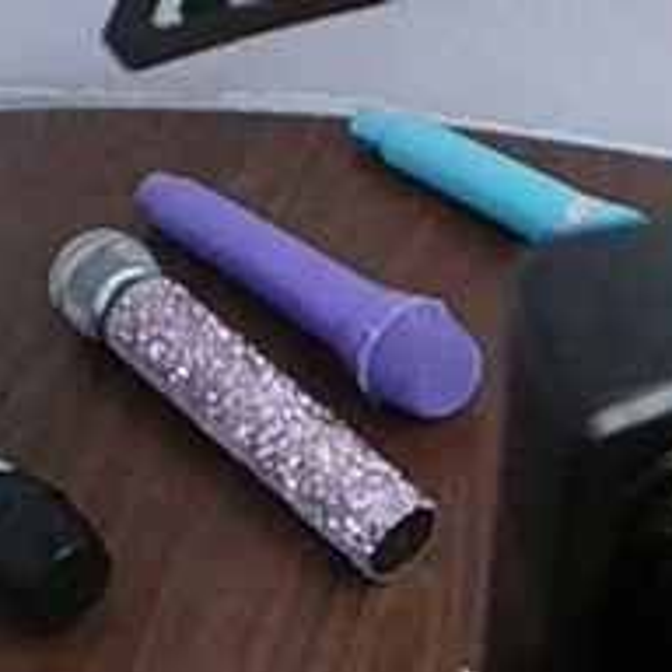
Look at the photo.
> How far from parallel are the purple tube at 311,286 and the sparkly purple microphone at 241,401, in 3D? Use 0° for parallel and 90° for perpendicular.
7°
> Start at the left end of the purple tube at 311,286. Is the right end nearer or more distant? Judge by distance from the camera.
Nearer
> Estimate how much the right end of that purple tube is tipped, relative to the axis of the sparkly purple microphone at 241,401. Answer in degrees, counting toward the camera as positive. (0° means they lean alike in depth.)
7
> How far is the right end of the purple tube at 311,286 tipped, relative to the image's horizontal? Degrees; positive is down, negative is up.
33
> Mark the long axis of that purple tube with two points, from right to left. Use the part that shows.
474,396 and 143,182
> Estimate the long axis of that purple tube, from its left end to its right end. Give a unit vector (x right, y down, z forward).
(0.60, 0.43, -0.68)
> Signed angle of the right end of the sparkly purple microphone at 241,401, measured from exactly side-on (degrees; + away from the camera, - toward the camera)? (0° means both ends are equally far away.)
-39
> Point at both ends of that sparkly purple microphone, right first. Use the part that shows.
417,555 and 60,250
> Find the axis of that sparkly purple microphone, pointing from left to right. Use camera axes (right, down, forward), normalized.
(0.63, 0.51, -0.58)
